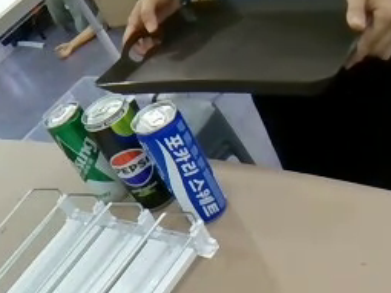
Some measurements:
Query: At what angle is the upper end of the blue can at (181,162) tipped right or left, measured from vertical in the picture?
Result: left by 29°
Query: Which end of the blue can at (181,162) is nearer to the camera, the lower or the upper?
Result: upper
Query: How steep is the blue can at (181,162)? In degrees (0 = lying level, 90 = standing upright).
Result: 84°
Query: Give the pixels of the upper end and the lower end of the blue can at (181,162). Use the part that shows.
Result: (148,105) and (212,220)
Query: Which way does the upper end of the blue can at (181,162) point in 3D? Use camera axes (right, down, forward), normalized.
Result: x=-0.42, y=-0.80, z=-0.43
